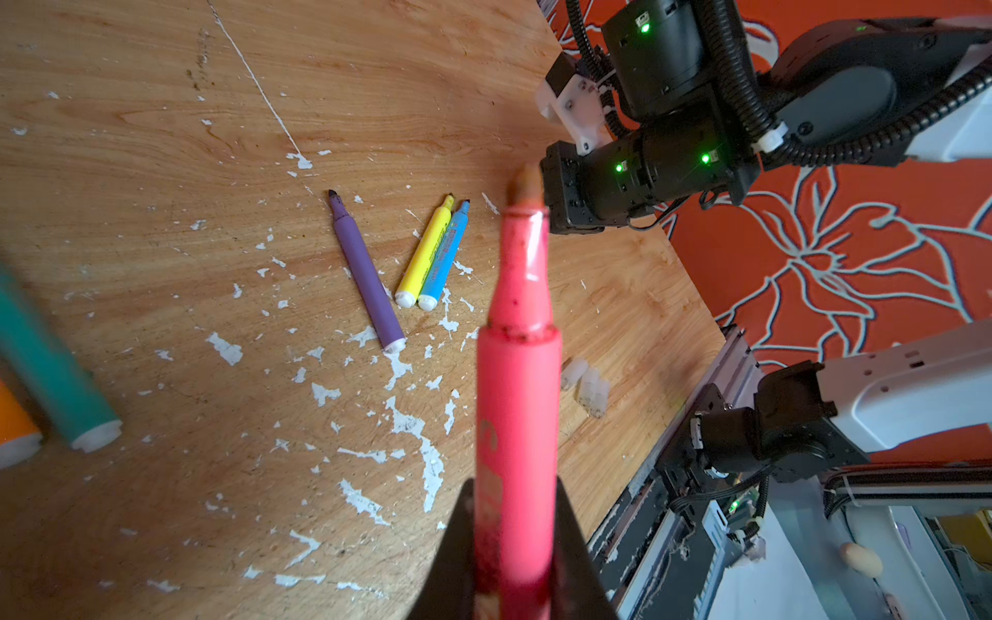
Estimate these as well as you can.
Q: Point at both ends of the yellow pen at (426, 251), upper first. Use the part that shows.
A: (451, 195) and (401, 307)
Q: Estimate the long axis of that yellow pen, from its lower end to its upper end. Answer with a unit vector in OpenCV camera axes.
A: [0.22, -0.80, 0.56]
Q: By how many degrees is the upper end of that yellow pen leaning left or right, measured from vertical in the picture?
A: right by 24°
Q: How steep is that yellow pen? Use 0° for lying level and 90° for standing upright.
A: 0°
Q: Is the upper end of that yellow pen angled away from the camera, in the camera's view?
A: yes
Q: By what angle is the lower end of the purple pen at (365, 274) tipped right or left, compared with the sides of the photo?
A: right by 23°
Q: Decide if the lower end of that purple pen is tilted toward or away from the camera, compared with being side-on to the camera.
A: toward the camera
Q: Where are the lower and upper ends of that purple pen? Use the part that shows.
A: (397, 352) and (330, 189)
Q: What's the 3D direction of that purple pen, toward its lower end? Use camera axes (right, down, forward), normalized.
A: [0.44, 0.89, -0.12]
